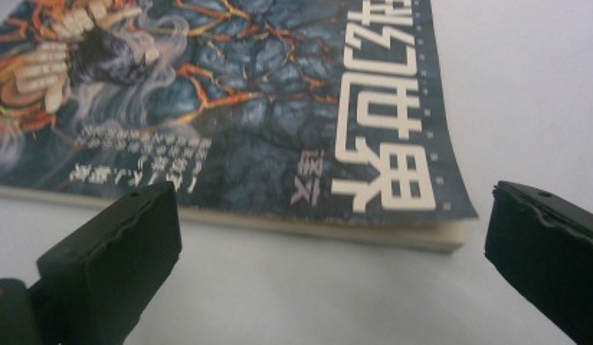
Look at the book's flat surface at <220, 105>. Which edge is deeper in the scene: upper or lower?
Upper
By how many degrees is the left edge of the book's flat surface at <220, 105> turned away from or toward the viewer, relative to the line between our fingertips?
0°
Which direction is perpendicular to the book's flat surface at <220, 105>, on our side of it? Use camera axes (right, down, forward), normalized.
(-0.01, -0.51, -0.86)
